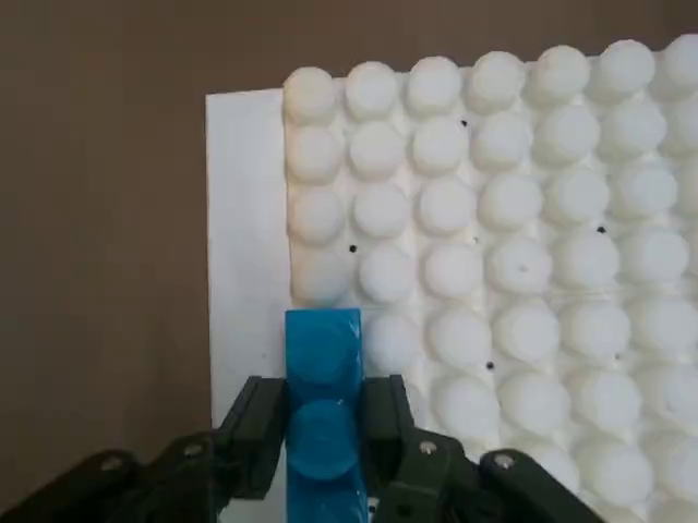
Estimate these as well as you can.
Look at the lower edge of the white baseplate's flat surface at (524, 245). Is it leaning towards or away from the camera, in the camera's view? towards
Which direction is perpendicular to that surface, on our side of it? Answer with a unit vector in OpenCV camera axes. x=-0.06, y=-0.13, z=-0.99
